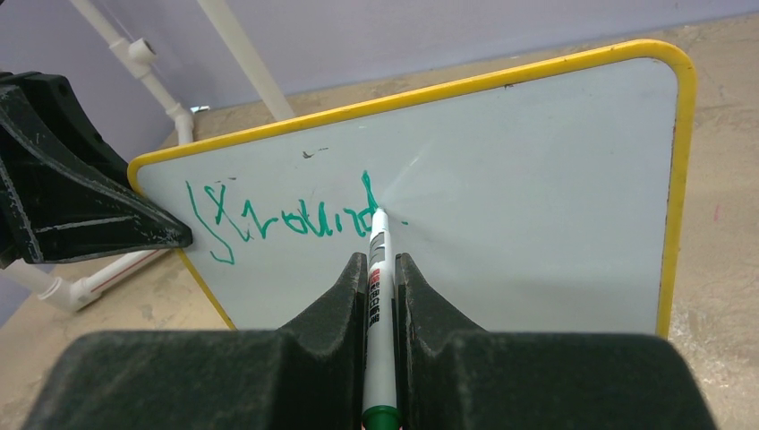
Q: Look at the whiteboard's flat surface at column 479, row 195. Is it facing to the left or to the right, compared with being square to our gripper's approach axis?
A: to the left
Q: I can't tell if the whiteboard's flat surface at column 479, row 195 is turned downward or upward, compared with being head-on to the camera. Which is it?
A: downward
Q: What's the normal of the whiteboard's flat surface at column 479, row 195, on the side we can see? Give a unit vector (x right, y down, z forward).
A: (-0.30, 0.51, -0.81)
